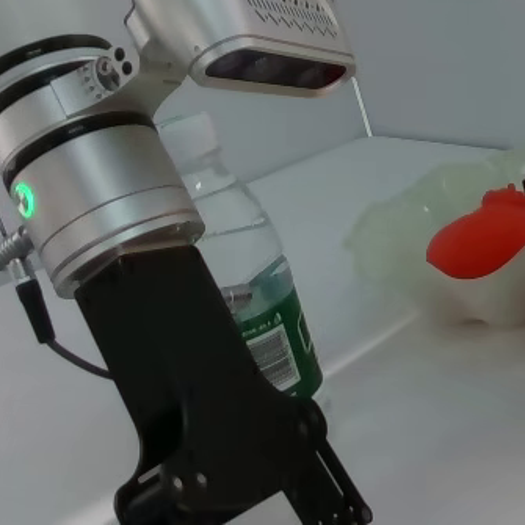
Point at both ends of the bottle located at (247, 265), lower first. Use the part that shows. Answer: (312, 417) and (182, 115)
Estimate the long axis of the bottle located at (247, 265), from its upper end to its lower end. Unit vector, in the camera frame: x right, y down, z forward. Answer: (0.39, 0.91, 0.15)
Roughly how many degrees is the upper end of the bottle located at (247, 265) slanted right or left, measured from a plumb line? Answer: left by 5 degrees
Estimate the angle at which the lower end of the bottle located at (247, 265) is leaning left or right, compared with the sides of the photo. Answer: right by 23 degrees
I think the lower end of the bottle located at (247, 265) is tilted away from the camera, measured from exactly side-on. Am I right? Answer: yes
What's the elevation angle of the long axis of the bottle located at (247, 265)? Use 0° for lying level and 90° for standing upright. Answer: 79 degrees
